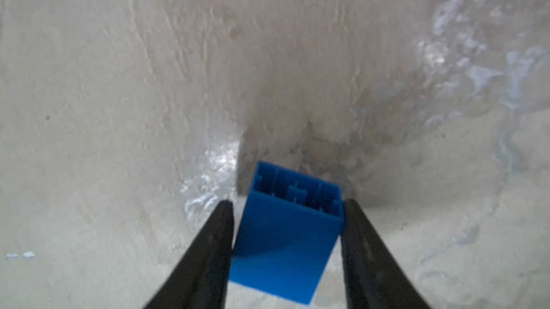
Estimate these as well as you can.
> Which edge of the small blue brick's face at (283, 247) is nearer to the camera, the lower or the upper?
The upper edge
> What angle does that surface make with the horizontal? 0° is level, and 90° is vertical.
7°
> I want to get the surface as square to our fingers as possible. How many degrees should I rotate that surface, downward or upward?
Turn it 16° downward
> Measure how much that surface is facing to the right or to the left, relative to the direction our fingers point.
5° to the left
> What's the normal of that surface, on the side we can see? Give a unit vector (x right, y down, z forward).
[-0.11, 0.47, -0.88]
